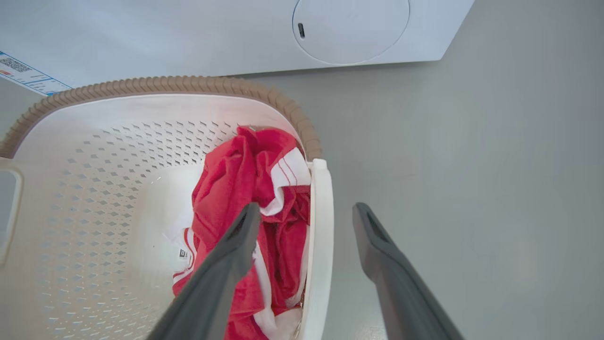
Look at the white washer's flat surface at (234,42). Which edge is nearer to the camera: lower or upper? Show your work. Normal (right, down, forward): (-0.06, 0.98, -0.16)
Result: Upper
